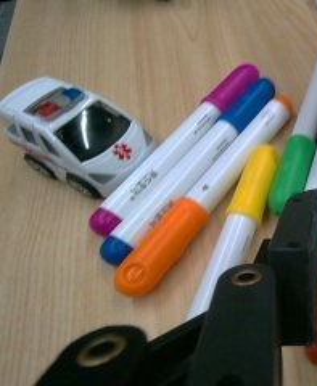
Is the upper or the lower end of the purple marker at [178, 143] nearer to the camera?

Lower.

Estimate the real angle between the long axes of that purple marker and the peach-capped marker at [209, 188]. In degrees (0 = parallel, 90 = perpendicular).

1 deg.

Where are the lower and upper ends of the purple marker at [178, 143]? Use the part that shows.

[94, 231] and [253, 65]

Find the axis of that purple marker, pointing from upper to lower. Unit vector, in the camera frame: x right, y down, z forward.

[-0.60, 0.75, -0.29]

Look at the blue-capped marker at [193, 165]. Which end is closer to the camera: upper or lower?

Lower.

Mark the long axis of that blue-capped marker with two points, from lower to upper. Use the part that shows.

[104, 259] and [272, 82]

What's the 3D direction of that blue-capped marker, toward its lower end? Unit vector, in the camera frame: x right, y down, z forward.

[-0.62, 0.73, -0.28]

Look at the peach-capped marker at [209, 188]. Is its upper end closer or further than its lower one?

Further.

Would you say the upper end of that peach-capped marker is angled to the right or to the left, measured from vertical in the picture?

Right.

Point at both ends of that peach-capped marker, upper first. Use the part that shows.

[285, 97] and [123, 294]

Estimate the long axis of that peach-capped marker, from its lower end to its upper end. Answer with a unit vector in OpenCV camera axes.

[0.61, -0.73, 0.31]

